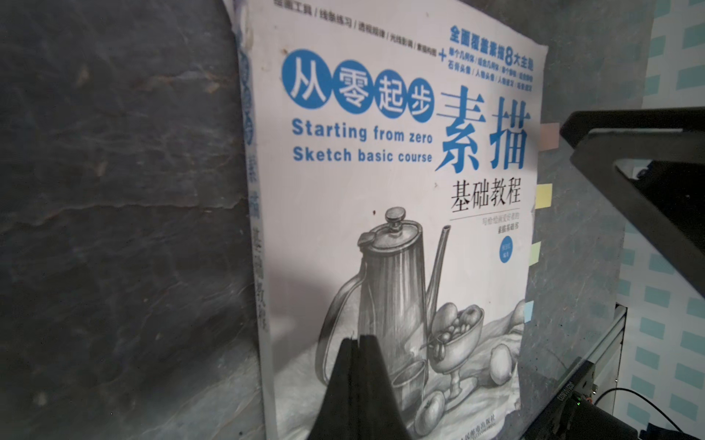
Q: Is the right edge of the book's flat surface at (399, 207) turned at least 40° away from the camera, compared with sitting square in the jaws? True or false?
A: False.
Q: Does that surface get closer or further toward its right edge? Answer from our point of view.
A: Further.
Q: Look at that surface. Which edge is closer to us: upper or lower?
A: The upper edge.
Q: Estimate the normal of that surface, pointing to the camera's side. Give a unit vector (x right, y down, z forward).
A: [0.49, 0.16, -0.86]
